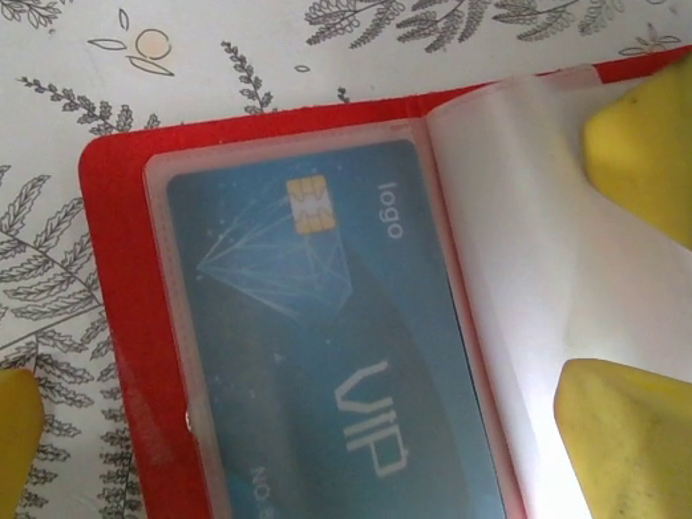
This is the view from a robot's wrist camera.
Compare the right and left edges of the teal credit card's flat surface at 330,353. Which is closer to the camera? Left
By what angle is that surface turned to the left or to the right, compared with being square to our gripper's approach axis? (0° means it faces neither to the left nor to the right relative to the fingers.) Right by 18 degrees
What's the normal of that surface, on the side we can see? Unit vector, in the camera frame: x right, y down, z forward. [0.35, -0.06, -0.93]
